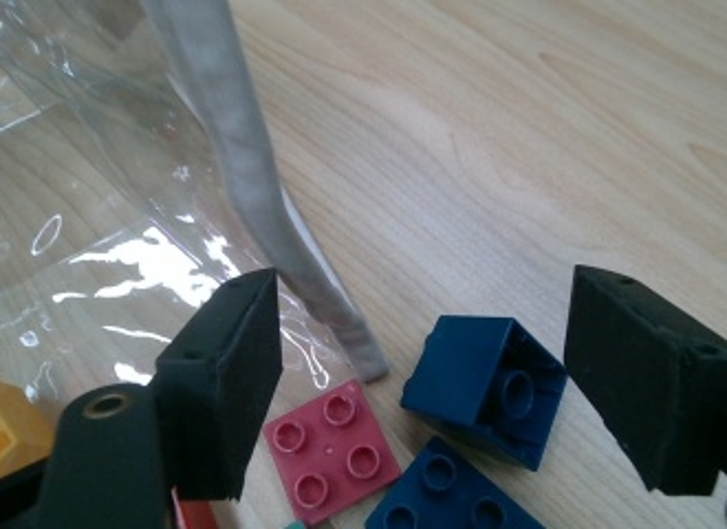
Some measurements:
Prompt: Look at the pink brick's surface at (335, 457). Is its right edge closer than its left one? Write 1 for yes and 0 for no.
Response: 1

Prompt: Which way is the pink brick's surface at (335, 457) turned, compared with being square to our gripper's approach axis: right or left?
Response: left

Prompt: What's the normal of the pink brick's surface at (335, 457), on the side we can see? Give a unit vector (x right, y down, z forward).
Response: [-0.14, -0.38, -0.91]

